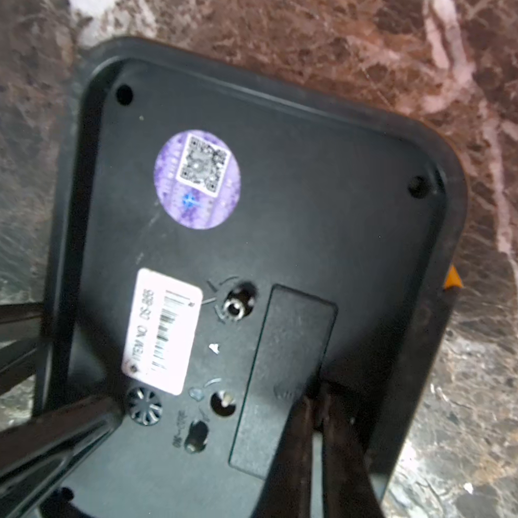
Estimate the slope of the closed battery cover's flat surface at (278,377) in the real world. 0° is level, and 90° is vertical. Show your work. Normal (right, down, forward): [-0.30, 0.27, -0.92]
Up: [-0.29, 0.29, -0.91]
Result: 1°.
